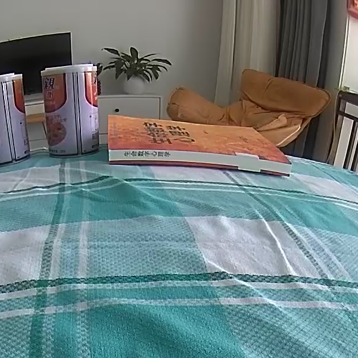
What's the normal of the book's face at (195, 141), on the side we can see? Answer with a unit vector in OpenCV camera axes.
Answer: [0.09, -0.91, -0.40]
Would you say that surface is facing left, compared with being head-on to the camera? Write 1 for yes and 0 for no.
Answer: 0
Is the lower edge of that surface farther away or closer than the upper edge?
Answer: Closer.
